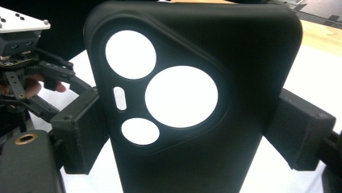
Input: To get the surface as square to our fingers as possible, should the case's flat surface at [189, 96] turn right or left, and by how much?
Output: 0°
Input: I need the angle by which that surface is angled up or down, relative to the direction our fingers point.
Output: down by 8°
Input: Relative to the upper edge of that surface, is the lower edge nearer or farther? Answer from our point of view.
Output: farther
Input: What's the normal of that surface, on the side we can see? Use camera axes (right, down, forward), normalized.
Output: x=0.00, y=0.44, z=-0.90
